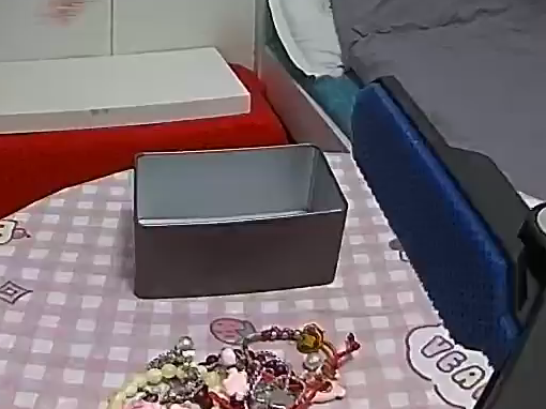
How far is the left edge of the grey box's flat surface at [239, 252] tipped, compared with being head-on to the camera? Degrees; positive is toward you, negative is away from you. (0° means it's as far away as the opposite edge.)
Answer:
11
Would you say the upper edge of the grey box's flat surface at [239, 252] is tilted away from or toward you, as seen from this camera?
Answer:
toward me
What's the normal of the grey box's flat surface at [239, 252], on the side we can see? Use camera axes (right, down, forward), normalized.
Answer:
[0.20, 0.58, -0.79]
